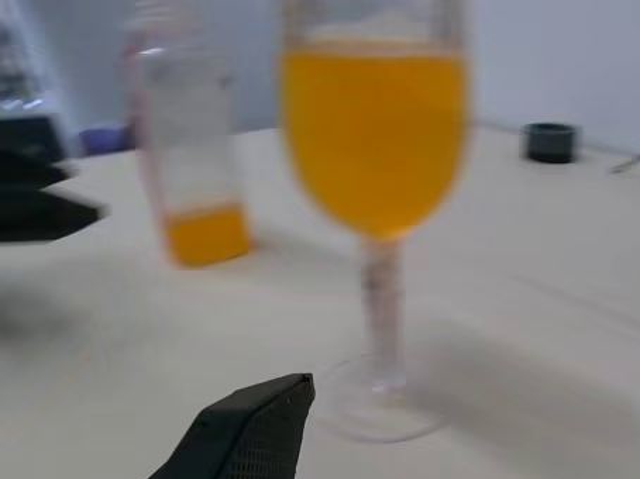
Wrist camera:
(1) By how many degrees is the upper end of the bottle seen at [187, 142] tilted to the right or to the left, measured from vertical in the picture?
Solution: 12 degrees left
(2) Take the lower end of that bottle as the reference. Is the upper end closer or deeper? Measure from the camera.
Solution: Closer
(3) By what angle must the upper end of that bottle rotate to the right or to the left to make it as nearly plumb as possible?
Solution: Turn it 1 degree left
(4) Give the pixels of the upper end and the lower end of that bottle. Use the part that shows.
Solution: [156, 0] and [212, 263]
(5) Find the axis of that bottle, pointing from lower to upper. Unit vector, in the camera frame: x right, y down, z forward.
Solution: [-0.08, -0.92, -0.38]
